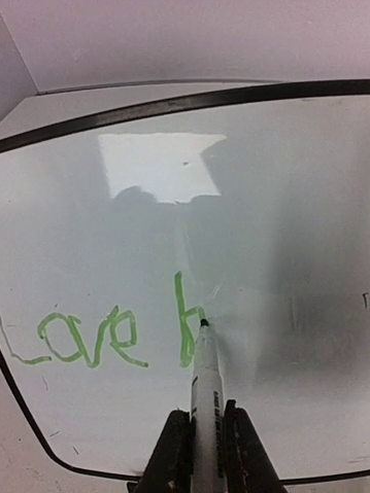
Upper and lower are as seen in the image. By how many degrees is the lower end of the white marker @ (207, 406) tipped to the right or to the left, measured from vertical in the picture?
1° right

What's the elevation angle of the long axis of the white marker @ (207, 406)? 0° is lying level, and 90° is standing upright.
43°

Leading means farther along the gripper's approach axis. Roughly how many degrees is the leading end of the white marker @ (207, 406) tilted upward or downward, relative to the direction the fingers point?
17° down

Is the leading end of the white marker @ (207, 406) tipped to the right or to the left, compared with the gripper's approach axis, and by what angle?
1° left

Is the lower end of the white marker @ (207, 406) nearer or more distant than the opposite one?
Nearer

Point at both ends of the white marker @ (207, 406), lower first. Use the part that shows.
(209, 492) and (205, 320)

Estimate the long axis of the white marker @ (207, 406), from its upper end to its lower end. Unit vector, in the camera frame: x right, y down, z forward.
[-0.05, 0.17, -0.98]

